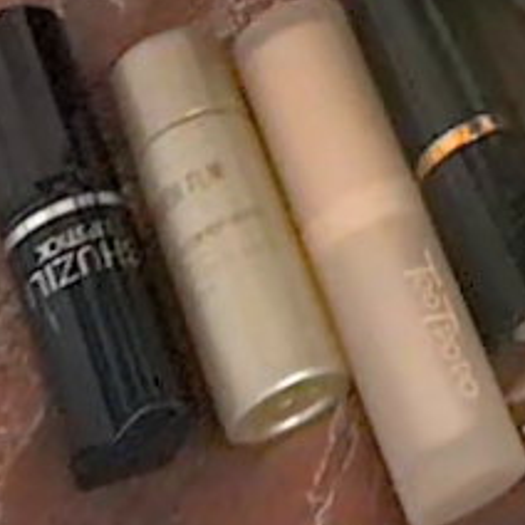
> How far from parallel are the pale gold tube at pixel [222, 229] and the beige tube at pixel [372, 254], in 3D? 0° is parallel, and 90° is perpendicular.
2°
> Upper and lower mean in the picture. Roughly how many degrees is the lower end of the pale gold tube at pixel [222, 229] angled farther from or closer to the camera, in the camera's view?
24° closer to the camera
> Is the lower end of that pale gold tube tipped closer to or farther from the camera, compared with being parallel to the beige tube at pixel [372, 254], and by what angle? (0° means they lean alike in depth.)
1° closer to the camera
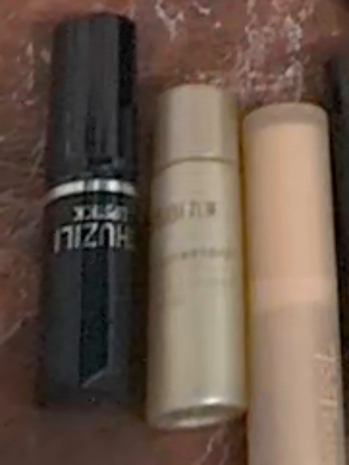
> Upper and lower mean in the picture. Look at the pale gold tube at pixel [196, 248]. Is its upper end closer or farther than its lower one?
farther
